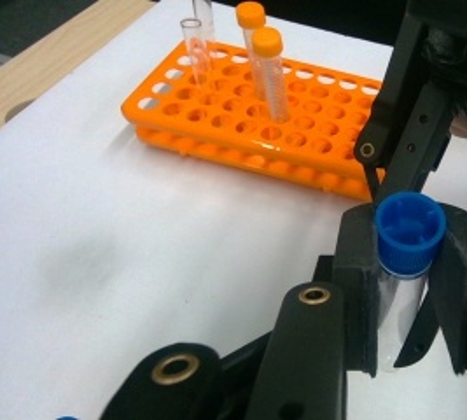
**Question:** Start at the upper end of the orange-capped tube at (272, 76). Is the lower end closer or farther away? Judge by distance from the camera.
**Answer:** Farther away

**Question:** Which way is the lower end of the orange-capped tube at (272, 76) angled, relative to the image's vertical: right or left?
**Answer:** Right

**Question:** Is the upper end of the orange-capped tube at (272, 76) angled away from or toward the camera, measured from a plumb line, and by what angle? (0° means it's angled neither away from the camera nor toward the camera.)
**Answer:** 9 deg toward

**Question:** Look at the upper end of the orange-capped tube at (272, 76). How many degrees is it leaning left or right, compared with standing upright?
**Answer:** 2 deg left

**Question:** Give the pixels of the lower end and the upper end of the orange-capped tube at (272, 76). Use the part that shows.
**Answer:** (280, 122) and (264, 27)

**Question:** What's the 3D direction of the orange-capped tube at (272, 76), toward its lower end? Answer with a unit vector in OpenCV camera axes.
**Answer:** [0.20, 0.43, 0.88]

